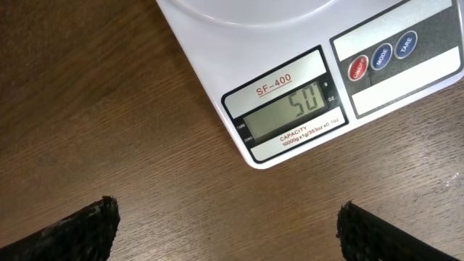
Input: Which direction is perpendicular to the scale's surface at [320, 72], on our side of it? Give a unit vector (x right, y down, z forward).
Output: x=-0.01, y=0.36, z=-0.93
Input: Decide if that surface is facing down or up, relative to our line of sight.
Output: down
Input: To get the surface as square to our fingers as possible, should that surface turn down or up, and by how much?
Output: turn it 5 degrees down
